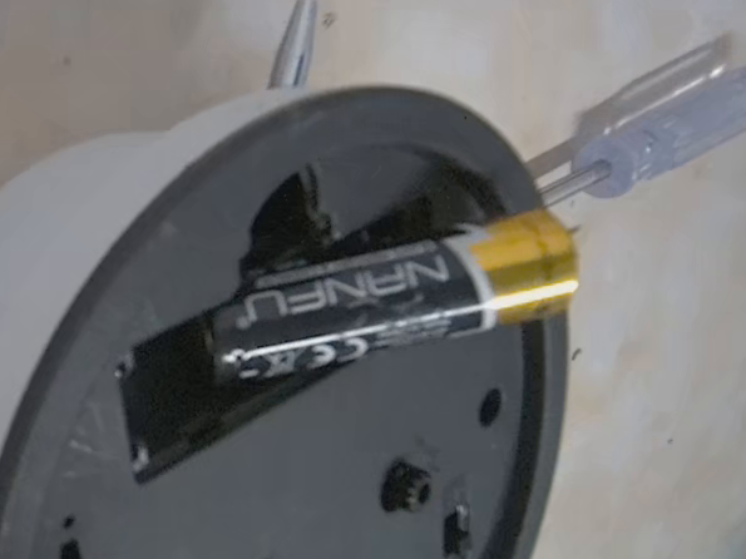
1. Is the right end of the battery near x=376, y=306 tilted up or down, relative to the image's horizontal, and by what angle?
up by 14°
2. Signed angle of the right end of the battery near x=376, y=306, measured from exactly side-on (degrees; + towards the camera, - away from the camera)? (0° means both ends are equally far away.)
-42
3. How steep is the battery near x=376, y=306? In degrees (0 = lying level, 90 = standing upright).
10°
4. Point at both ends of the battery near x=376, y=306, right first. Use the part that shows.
x=577, y=254 and x=208, y=349
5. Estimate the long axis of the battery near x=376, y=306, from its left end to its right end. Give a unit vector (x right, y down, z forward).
(0.73, -0.18, 0.66)
